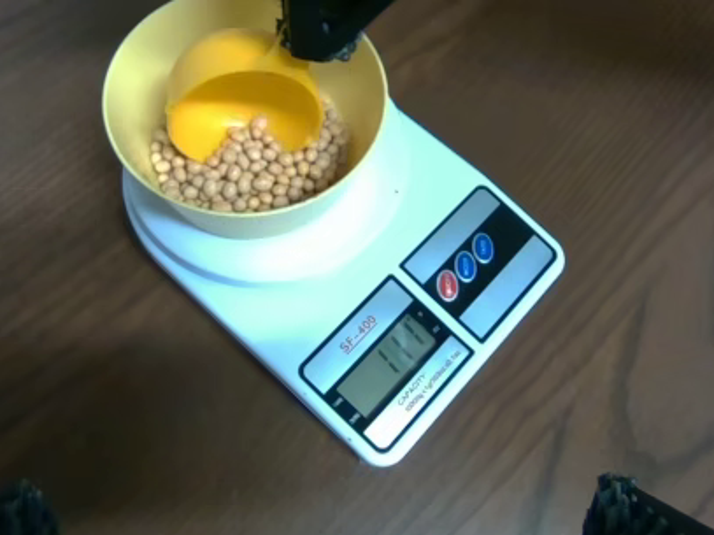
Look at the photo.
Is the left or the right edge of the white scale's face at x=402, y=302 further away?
The right edge.
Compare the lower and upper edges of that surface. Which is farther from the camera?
The upper edge.
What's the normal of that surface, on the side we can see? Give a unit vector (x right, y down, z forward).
x=0.18, y=-0.37, z=-0.91
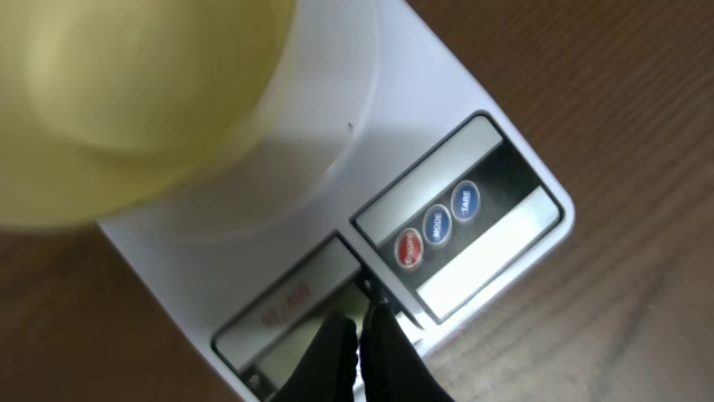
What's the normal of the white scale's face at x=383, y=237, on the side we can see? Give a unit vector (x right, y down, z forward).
x=0.03, y=0.04, z=-1.00
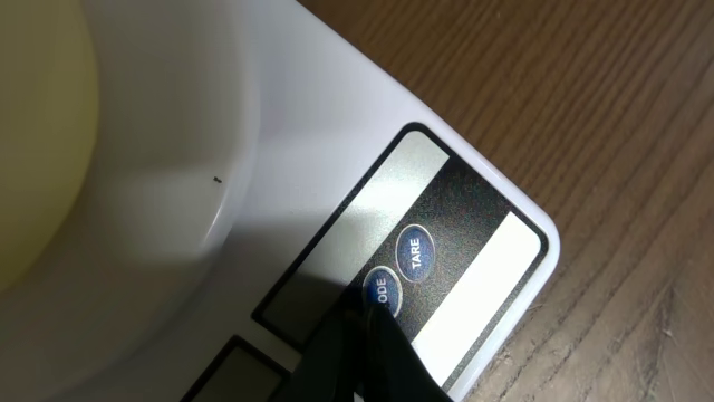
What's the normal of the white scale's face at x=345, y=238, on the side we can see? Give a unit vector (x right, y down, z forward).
x=0.16, y=-0.04, z=-0.99
